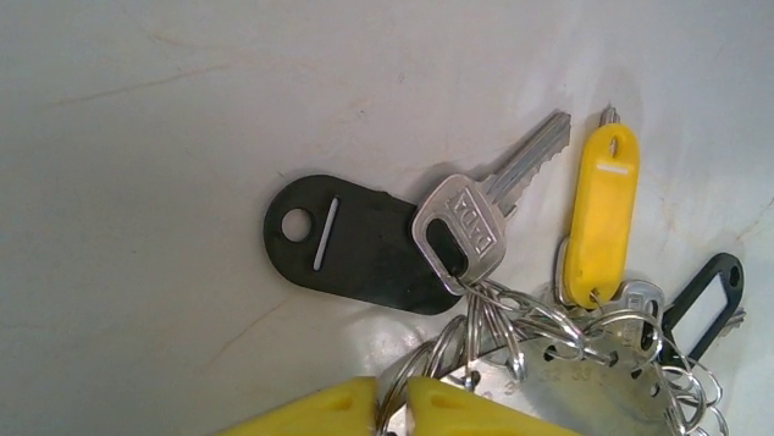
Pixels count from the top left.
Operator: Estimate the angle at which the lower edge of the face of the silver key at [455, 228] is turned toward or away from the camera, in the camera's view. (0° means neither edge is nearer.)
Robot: toward the camera by 3°
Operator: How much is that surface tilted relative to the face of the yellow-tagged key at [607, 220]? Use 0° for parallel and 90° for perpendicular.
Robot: 12°
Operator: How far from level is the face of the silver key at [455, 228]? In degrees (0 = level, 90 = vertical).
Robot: 12°
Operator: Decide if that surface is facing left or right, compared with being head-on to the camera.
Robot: right
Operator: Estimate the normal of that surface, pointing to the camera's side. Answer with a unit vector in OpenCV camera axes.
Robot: [0.55, -0.06, -0.83]
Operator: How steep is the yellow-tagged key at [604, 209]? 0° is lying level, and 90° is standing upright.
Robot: 2°
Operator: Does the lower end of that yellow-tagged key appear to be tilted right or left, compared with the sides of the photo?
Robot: left
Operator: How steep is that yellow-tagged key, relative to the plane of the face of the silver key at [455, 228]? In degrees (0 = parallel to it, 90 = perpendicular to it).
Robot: 10°
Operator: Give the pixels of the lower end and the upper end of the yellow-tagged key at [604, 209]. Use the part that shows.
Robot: [589, 309] and [619, 107]
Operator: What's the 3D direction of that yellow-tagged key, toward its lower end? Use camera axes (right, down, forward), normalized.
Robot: [-0.12, 0.99, 0.05]
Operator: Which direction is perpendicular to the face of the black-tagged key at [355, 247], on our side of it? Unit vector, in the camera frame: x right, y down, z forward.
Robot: [0.42, 0.13, -0.90]
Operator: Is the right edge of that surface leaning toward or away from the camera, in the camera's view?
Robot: away from the camera
